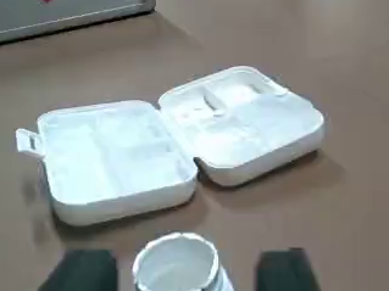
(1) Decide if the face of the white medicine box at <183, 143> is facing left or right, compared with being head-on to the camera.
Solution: left
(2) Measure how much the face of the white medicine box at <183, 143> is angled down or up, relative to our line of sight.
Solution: up by 59°
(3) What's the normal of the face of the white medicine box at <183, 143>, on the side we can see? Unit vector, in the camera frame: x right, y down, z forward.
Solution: (-0.16, -0.85, -0.51)
